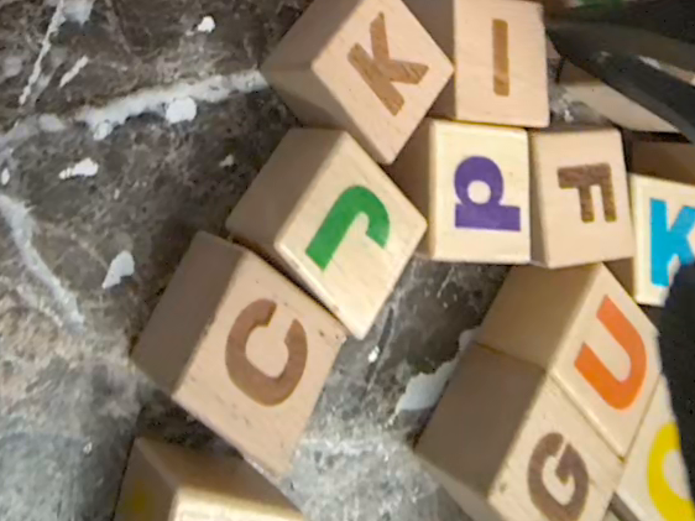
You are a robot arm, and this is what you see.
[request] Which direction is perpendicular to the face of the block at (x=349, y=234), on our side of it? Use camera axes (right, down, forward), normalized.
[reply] [0.50, 0.13, -0.85]
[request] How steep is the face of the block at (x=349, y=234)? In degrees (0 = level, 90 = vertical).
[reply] 0 degrees.
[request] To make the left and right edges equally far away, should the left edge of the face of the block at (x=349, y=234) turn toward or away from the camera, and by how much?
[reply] Turn it away from the camera by 31 degrees.
